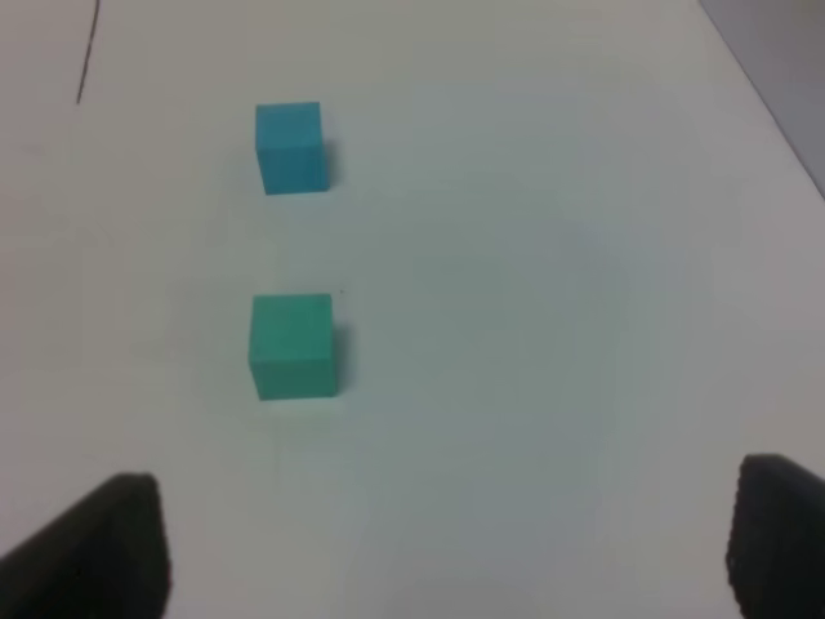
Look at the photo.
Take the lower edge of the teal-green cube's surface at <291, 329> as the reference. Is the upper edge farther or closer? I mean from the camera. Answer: farther
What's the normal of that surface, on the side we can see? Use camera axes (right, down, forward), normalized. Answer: x=0.01, y=-0.59, z=-0.81
